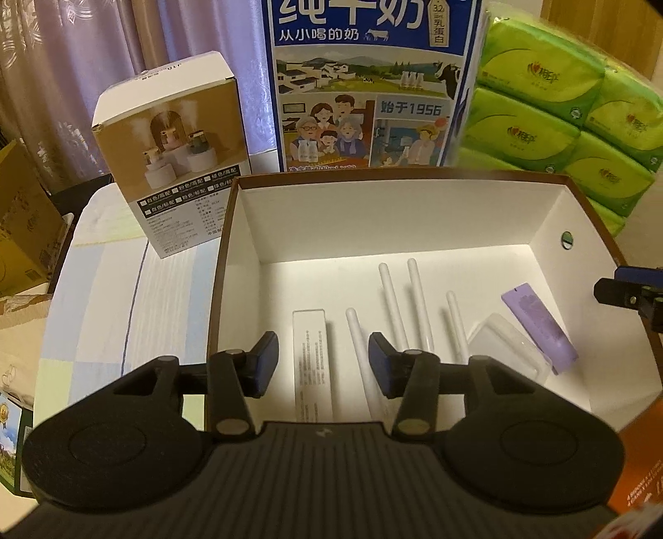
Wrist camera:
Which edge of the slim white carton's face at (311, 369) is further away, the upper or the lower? Upper.
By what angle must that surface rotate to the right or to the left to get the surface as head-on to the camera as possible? Turn it 5 degrees right.
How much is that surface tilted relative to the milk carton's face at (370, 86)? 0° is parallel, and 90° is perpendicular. 89 degrees.
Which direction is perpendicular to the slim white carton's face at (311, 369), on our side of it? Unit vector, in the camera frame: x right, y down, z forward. x=-0.03, y=-0.56, z=-0.83
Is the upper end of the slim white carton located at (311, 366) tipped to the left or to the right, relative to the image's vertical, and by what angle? 5 degrees left.
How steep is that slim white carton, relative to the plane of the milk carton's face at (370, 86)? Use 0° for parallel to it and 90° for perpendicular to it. 87 degrees.
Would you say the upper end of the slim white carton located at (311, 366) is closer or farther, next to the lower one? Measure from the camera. Farther.
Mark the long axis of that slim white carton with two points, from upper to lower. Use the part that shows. (306, 309) and (315, 422)
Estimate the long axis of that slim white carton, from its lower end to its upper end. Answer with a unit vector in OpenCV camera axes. x=-0.10, y=-0.82, z=0.56
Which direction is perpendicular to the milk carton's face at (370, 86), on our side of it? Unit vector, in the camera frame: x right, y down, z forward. x=0.06, y=0.82, z=-0.57
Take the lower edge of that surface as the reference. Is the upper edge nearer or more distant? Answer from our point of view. Nearer.
